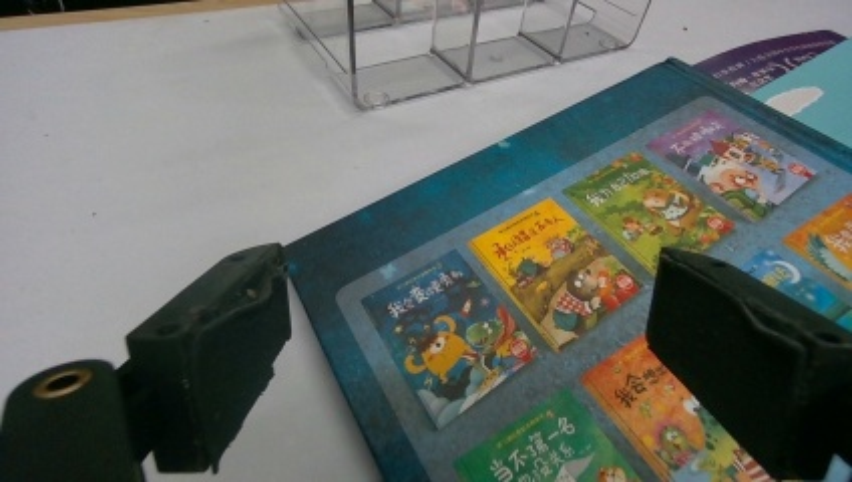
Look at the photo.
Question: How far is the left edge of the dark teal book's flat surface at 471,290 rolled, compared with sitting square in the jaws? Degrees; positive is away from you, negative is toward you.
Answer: 4

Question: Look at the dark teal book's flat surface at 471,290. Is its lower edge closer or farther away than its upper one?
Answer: closer

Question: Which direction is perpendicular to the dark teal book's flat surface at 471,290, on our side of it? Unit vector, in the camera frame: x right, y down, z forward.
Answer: [-0.08, -0.61, -0.79]

